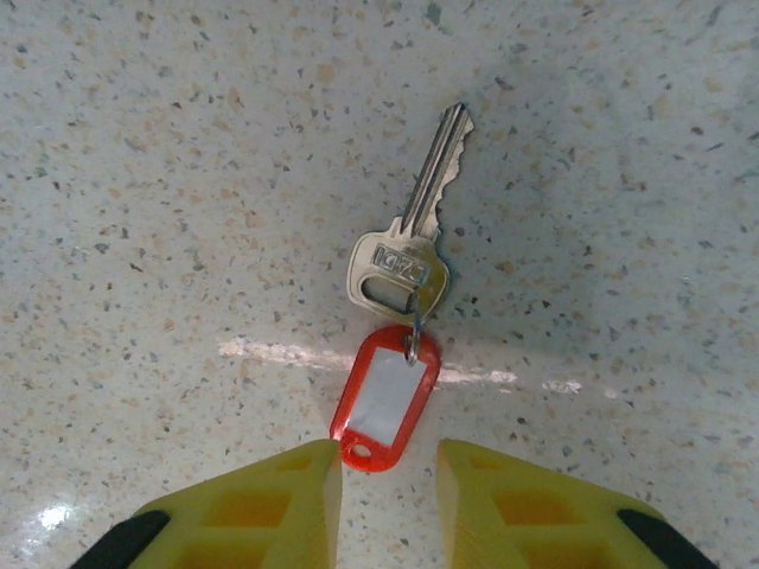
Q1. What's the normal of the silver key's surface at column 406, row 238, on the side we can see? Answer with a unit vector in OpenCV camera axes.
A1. (-0.24, 0.28, -0.93)

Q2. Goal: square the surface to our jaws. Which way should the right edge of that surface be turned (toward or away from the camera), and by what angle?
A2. turn it 14 degrees away from the camera

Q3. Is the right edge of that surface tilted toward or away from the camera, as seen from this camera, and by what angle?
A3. 11 degrees toward

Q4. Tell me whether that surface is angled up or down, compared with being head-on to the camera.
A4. down

